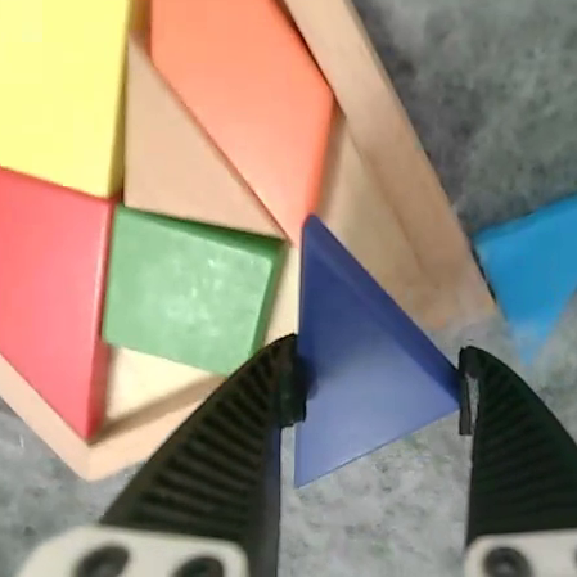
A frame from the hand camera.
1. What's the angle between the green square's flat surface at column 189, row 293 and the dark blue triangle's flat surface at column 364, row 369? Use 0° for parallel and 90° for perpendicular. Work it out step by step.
Normal (right, down, forward): (-0.23, 0.44, -0.87)
Other normal: (-0.26, 0.45, -0.85)
Result: 2 degrees.
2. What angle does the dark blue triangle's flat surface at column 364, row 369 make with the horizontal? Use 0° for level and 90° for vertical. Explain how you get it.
Normal (right, down, forward): (-0.26, 0.45, -0.85)
Up: (-0.19, 0.47, -0.86)
Result: 4 degrees.
